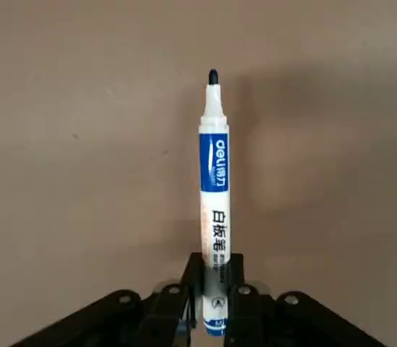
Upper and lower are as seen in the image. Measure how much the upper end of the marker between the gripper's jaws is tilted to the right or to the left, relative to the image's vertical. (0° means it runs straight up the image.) 0 degrees
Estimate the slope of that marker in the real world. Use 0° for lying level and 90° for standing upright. 7 degrees
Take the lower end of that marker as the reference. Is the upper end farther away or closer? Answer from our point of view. Closer
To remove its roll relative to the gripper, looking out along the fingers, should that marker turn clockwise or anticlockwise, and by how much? 0 degrees
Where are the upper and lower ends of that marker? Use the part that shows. column 214, row 69 and column 215, row 335
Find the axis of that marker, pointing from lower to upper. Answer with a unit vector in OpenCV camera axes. [-0.01, -0.99, -0.11]
